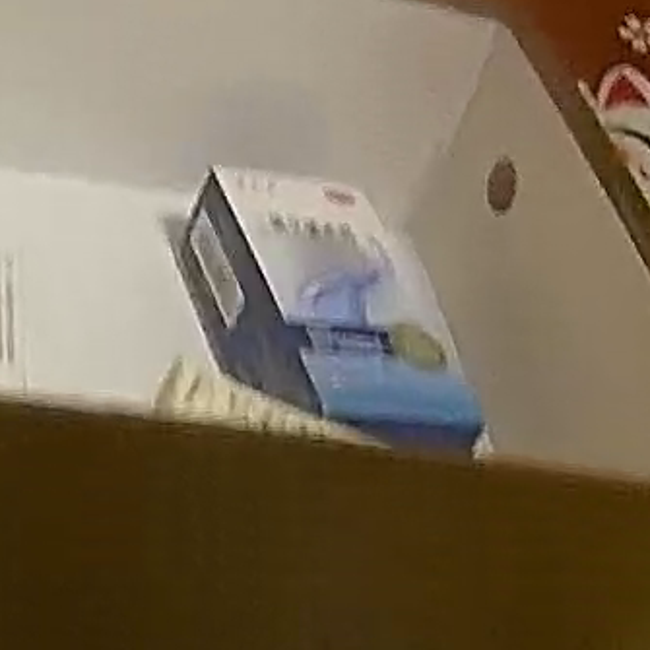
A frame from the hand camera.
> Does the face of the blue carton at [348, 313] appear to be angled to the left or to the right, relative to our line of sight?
right
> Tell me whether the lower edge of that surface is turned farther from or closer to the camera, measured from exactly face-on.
closer
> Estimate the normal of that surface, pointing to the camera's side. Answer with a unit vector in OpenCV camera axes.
(0.39, -0.72, -0.57)
